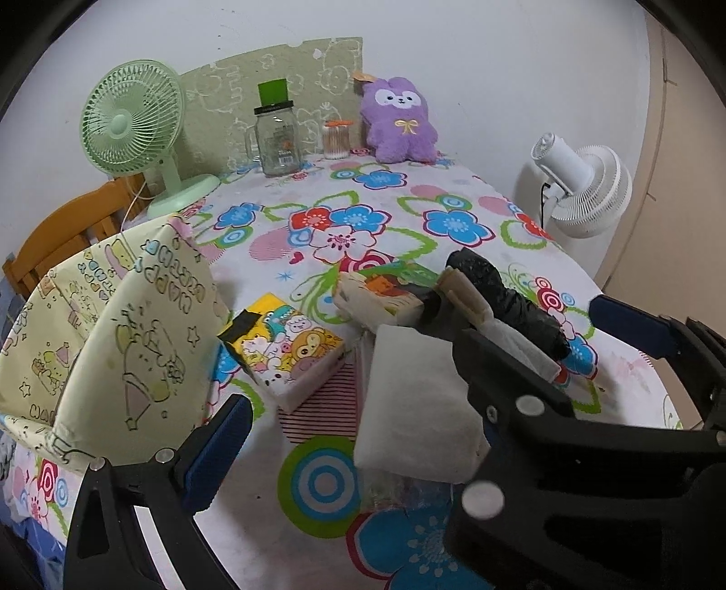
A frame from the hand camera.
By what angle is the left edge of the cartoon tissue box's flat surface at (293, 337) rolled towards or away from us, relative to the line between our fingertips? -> Away by 3°
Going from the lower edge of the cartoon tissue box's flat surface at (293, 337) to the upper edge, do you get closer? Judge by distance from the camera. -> No
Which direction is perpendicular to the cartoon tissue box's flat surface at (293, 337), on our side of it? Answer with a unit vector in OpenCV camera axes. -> (-0.05, -0.74, -0.68)
